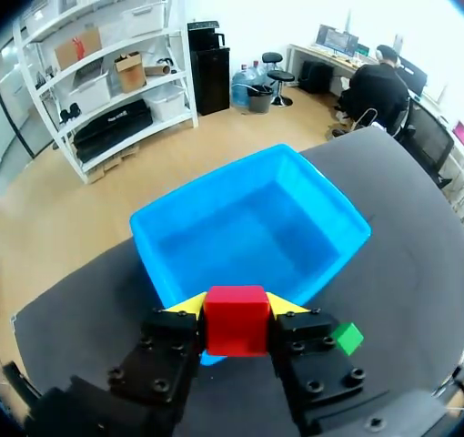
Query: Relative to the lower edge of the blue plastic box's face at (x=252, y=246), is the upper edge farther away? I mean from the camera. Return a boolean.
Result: True
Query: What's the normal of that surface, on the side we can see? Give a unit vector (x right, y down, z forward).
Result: (0.01, -0.50, -0.87)
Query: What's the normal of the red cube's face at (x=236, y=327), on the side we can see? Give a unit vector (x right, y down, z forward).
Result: (-0.01, -0.17, -0.99)
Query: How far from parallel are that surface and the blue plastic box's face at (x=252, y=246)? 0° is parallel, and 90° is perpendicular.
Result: 20 deg.
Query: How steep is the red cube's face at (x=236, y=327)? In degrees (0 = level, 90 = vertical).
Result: 21 deg.
